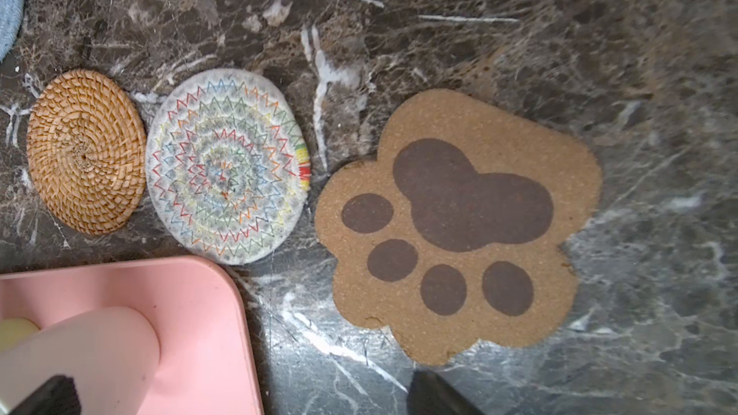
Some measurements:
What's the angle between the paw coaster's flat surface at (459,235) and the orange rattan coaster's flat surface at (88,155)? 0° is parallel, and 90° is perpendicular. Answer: 1 degree.
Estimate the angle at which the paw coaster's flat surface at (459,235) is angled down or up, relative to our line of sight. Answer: Down by 15 degrees.
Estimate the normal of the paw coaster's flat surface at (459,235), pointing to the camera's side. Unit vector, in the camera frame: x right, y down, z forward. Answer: x=-0.02, y=0.19, z=-0.98
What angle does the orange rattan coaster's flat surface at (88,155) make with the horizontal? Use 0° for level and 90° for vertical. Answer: 0 degrees.
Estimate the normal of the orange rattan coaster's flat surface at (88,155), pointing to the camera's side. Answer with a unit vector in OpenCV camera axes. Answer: x=-0.01, y=0.19, z=-0.98
